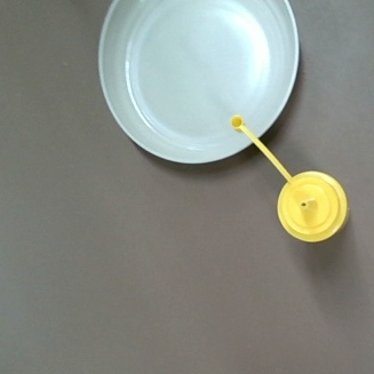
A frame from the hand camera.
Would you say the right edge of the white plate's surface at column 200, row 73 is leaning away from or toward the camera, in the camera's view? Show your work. Normal (right, down, forward): (-0.37, -0.09, -0.92)
Result: toward the camera
